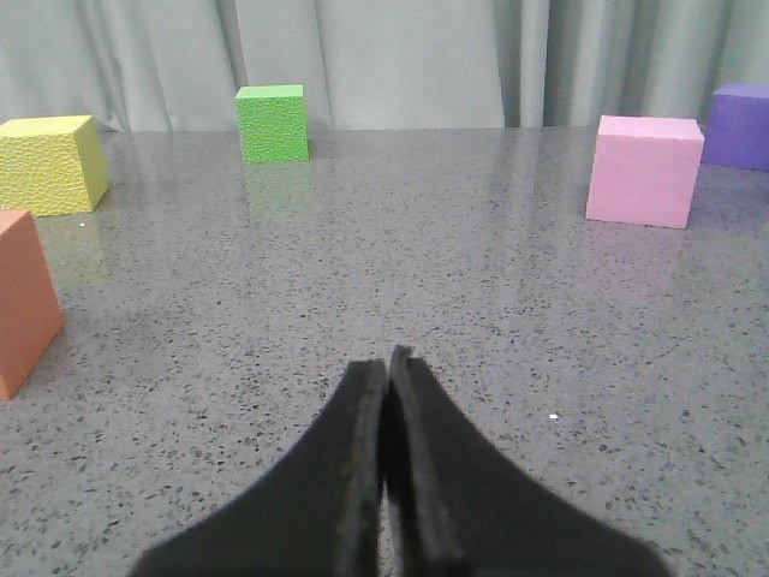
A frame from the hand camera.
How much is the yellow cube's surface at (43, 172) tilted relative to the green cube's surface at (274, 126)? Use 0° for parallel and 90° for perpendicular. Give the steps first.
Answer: Normal (right, down, forward): (0.24, 0.46, -0.85)
Other normal: (0.16, 0.51, -0.84)
Result: 6°.
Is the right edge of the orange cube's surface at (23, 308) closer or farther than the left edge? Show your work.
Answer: Normal (right, down, forward): (0.99, -0.06, 0.09)
Result: Farther.
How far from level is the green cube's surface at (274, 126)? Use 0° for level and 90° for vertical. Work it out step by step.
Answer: Normal (right, down, forward): (0.16, 0.51, -0.84)
Up: (-0.02, -0.88, -0.47)
Result: 87°.
